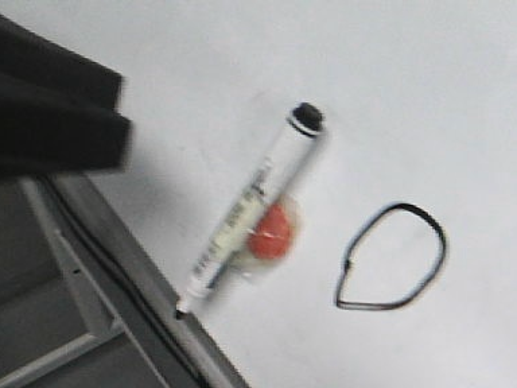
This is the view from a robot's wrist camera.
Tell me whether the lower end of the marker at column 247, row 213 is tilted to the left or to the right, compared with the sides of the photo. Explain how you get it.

Ends: lower column 174, row 316; upper column 319, row 110
Result: to the left

